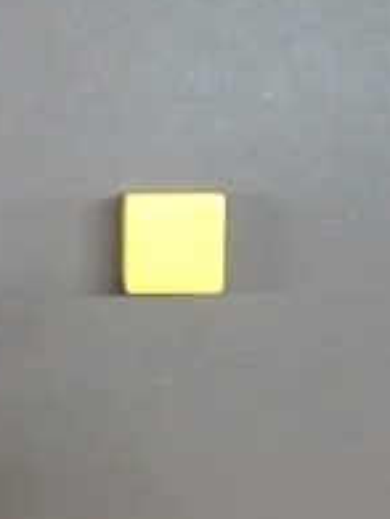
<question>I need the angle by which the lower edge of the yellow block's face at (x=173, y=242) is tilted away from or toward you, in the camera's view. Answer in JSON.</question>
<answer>{"direction": "away", "degrees": 2}</answer>
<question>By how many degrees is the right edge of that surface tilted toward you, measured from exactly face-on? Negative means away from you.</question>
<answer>-4</answer>
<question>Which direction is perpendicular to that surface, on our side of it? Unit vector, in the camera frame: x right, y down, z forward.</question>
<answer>x=0.08, y=0.05, z=-1.00</answer>
